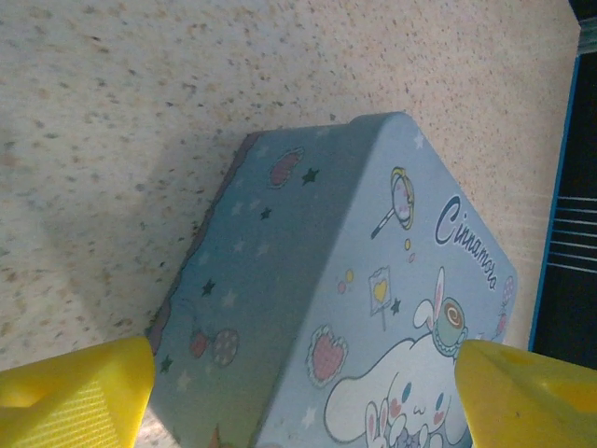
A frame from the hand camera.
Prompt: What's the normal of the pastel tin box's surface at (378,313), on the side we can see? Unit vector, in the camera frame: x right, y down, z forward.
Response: x=0.67, y=0.13, z=-0.73

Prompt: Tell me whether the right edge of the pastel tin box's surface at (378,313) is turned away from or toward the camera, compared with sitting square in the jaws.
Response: away

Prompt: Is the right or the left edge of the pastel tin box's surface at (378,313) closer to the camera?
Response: left

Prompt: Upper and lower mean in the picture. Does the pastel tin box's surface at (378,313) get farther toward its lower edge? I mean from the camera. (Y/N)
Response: Y

